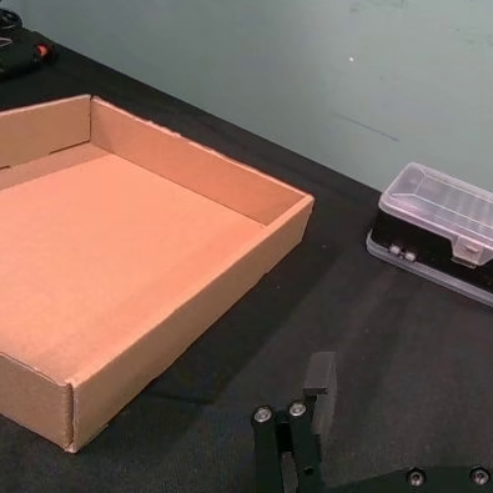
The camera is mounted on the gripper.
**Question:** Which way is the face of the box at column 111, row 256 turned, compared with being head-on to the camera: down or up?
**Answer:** Up.

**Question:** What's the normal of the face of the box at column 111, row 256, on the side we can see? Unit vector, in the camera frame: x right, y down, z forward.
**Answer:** x=0.15, y=-0.79, z=-0.60

